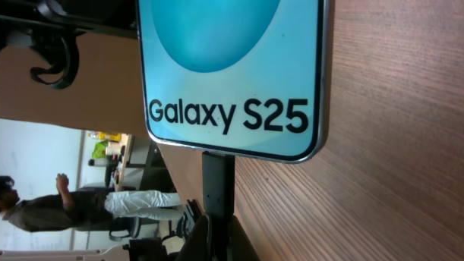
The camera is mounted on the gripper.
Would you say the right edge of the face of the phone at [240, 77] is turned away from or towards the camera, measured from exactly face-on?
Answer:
Towards the camera
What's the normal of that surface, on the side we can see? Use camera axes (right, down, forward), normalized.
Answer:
(-0.51, 0.15, -0.85)
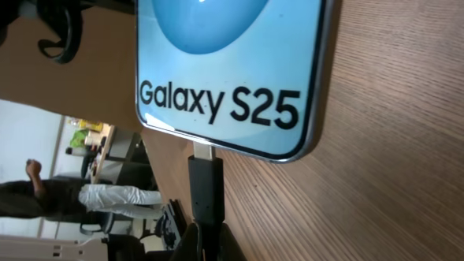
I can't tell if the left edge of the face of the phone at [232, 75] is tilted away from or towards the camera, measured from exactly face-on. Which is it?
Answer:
Away from the camera
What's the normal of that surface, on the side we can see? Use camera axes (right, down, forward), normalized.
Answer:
(-0.57, 0.10, -0.82)
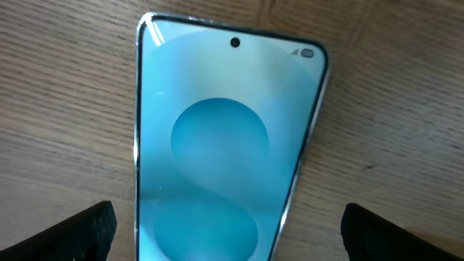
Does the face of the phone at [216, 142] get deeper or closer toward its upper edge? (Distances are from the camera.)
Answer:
Closer
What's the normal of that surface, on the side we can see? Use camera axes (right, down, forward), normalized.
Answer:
(-0.02, 0.34, -0.94)
